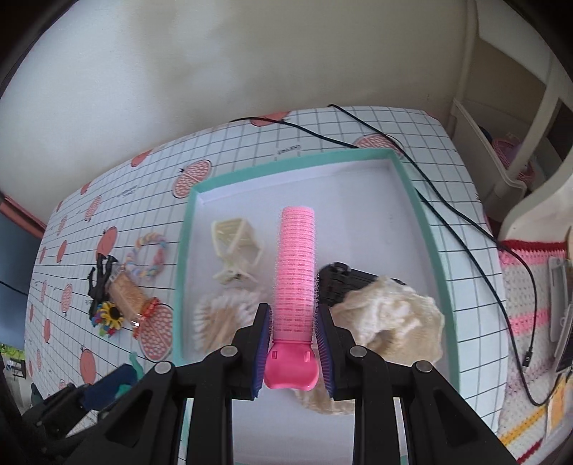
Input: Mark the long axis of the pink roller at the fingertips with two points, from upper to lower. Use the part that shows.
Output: (x=296, y=206) and (x=291, y=389)
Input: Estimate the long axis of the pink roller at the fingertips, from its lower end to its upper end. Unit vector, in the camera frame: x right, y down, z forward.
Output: (0.04, -0.90, 0.42)
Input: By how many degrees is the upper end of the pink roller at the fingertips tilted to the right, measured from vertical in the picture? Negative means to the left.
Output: 2
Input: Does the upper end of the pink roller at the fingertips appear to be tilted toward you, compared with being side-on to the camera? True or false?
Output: false
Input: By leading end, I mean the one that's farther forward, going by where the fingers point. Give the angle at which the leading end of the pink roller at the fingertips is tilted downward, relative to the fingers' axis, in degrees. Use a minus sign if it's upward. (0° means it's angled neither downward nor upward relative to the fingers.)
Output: -55
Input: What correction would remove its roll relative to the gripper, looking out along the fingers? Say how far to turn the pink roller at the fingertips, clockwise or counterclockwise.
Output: turn it counterclockwise by 2°
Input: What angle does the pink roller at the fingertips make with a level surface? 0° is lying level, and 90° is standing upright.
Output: 2°
